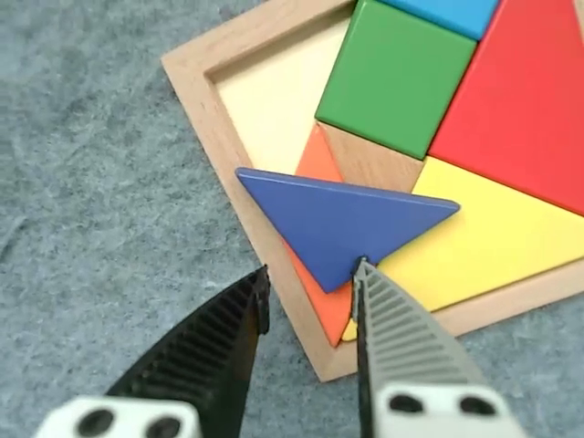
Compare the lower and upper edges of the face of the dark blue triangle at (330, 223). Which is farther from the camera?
Lower.
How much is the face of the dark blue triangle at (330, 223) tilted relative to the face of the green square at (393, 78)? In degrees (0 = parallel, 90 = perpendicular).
9 degrees.
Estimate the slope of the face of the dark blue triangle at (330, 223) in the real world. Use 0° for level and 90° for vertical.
8 degrees.
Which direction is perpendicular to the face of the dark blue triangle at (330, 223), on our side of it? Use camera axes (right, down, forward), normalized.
[-0.10, 0.39, -0.92]
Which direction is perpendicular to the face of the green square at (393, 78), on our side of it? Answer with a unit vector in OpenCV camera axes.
[-0.05, 0.25, -0.97]
